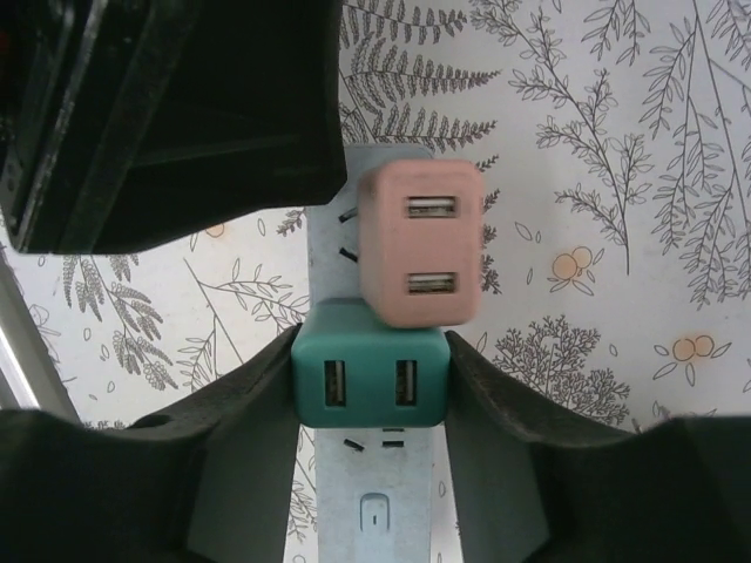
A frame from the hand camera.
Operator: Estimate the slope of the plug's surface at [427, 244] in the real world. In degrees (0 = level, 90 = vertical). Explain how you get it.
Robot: Normal (right, down, forward): [0.05, 0.20, -0.98]
Up: [-0.03, 0.19, -0.98]
Result: 5 degrees
